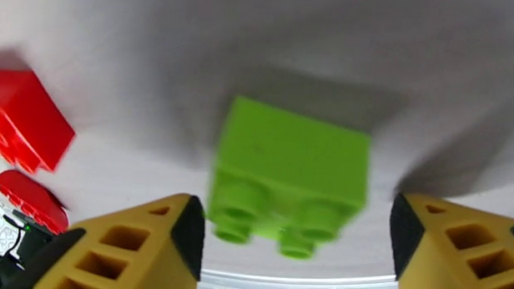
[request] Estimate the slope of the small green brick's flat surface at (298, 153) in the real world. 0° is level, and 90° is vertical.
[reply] 85 deg
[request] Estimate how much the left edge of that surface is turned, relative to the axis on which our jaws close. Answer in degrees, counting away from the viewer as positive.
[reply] -14
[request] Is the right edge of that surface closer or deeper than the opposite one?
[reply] deeper
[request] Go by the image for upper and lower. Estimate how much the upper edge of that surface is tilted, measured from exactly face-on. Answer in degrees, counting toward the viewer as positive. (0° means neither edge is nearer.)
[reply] -28
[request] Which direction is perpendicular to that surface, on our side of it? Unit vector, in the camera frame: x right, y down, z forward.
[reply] x=0.13, y=-0.48, z=-0.87
